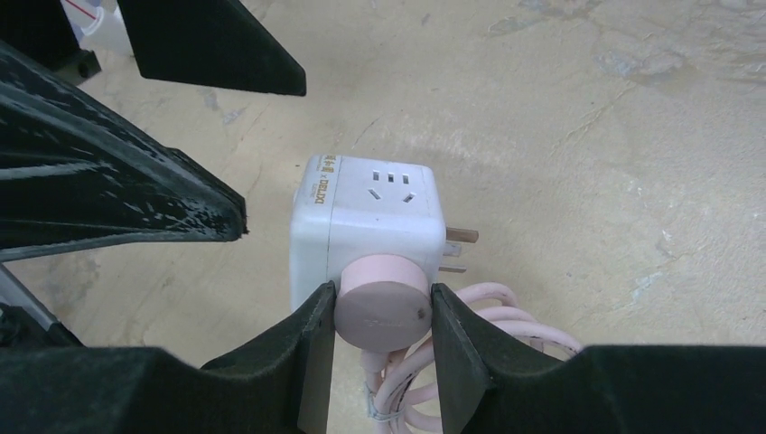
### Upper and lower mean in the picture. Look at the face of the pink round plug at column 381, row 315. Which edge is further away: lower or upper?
the lower edge

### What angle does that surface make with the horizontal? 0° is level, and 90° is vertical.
49 deg

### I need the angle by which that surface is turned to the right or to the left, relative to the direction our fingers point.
1 deg to the right

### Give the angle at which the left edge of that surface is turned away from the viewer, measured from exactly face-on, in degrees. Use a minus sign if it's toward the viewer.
0

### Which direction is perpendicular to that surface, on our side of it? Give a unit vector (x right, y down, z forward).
(0.01, 0.47, -0.88)

